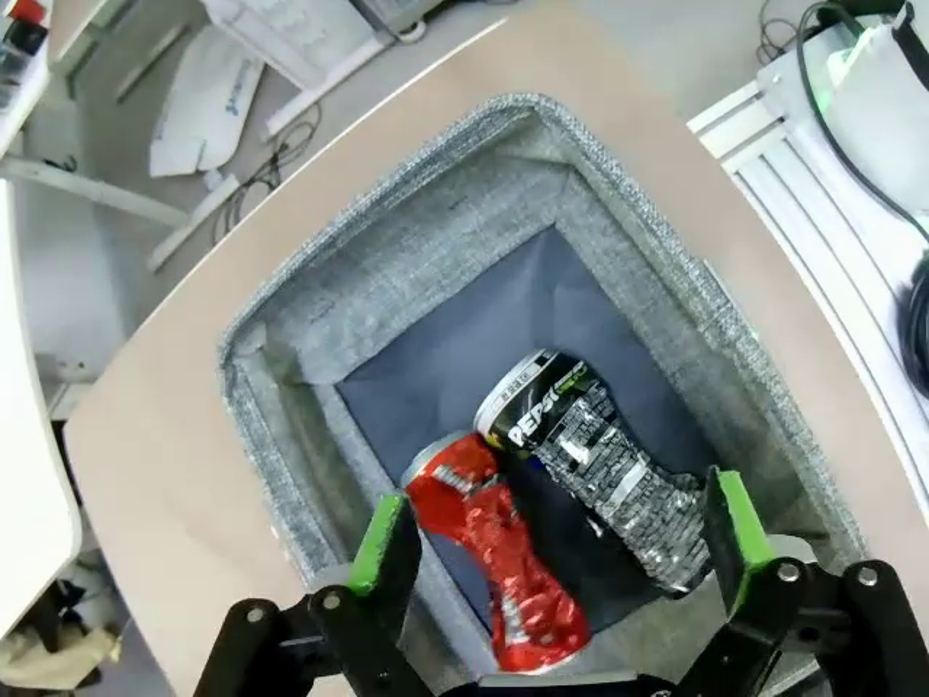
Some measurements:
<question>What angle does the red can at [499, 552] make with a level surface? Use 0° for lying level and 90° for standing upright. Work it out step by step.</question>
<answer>Ends: lower [565, 659]; upper [435, 443]
Axis, upper to lower (right, down, forward): x=0.50, y=0.82, z=-0.28
Up: x=-0.30, y=-0.07, z=-0.95
Result: 3 degrees</answer>
